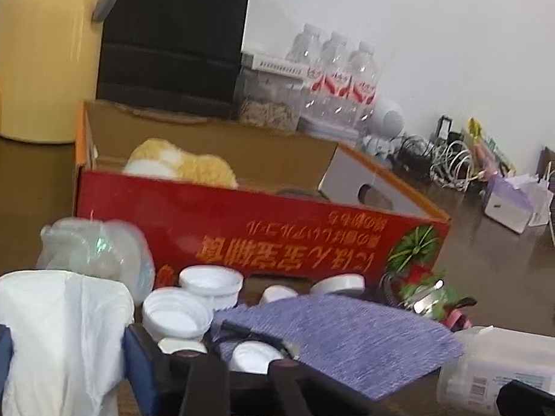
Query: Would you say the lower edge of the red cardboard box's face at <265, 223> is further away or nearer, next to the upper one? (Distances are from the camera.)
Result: further away
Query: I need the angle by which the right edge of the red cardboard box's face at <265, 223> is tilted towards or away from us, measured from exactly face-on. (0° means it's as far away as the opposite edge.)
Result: away by 23°
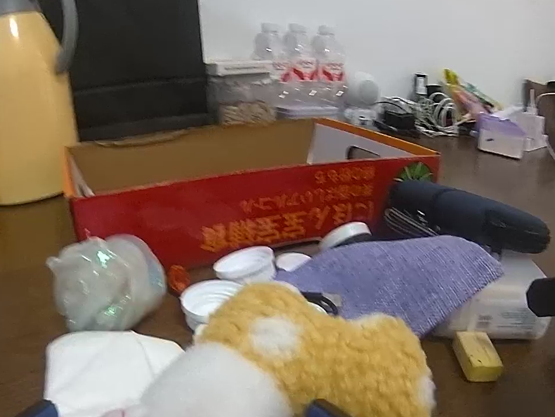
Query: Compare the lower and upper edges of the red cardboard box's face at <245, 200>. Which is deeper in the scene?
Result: lower
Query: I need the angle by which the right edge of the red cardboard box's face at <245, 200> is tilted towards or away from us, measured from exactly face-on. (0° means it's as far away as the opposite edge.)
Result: away by 25°
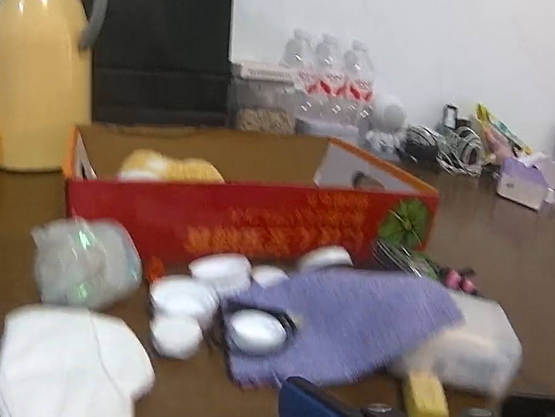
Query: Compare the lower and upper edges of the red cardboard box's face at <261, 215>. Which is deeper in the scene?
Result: lower
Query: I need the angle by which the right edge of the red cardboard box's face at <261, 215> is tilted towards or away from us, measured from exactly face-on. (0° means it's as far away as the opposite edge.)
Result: away by 21°
